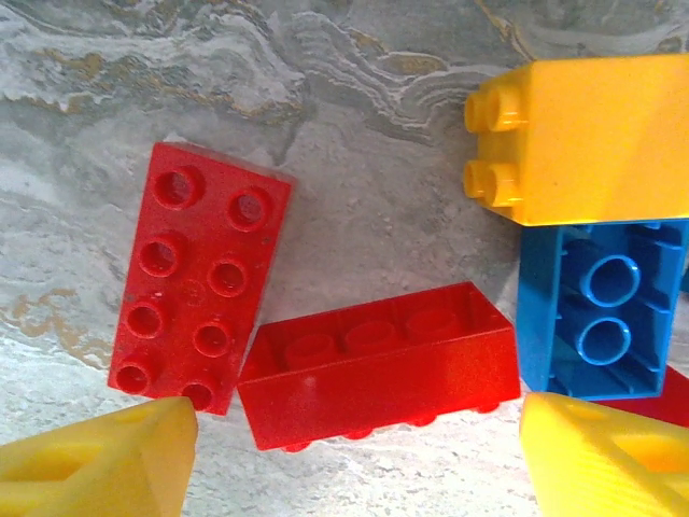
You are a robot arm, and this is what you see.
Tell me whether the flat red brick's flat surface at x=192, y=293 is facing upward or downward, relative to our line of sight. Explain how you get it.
Normal (right, down, forward): (0.01, 0.25, -0.97)
Result: downward
